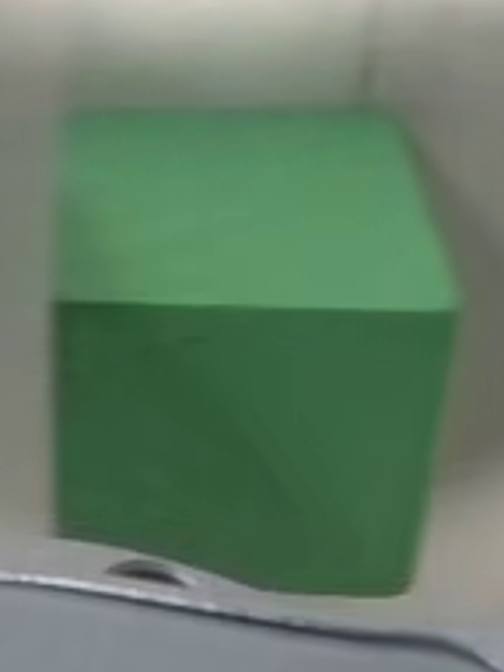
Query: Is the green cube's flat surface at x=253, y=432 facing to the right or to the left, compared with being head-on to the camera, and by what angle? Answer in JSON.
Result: {"direction": "right", "degrees": 6}
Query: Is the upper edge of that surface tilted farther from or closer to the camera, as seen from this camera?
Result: Closer.
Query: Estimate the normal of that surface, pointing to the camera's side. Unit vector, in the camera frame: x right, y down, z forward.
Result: x=0.09, y=0.59, z=-0.80
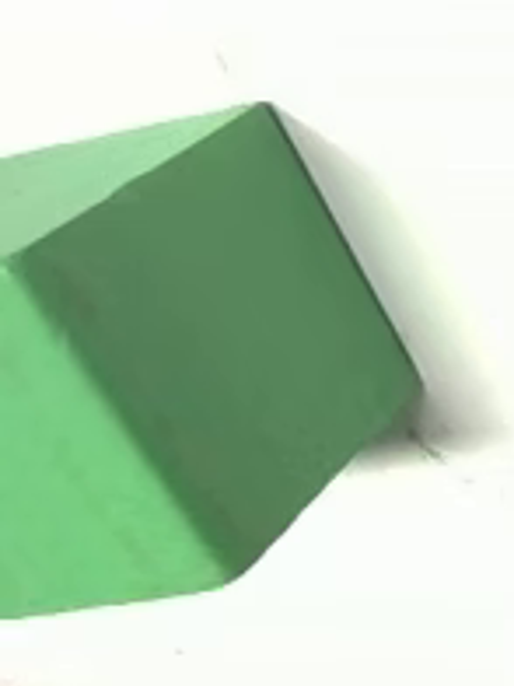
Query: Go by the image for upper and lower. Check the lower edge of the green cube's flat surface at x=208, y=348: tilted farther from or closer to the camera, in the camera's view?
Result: Closer.
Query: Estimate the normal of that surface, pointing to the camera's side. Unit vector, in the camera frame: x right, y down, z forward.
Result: x=0.73, y=-0.13, z=-0.67
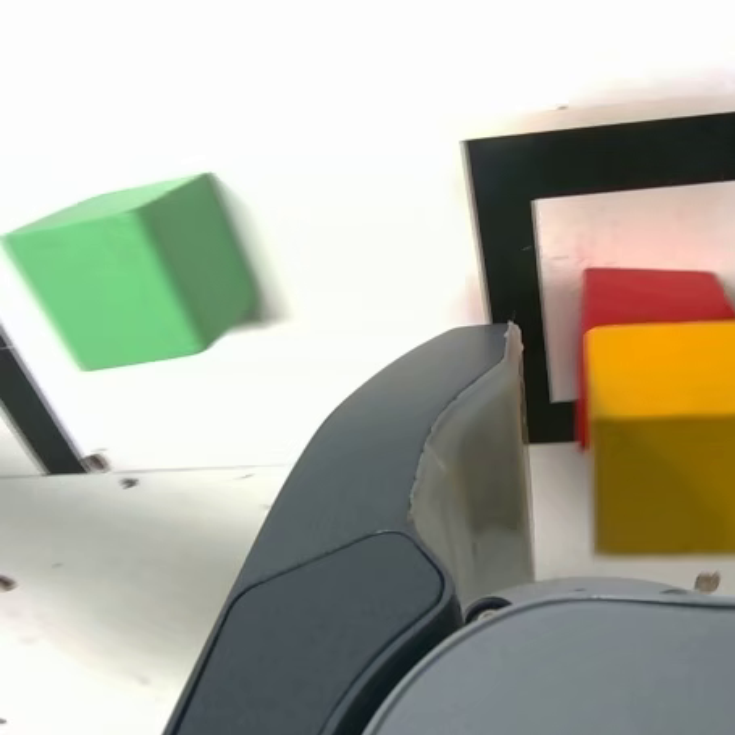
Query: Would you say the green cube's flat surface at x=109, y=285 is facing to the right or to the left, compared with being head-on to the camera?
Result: Left.
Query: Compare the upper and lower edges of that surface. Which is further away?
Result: Lower.
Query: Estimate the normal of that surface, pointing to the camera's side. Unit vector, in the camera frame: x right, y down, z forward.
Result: x=-0.24, y=0.49, z=-0.84
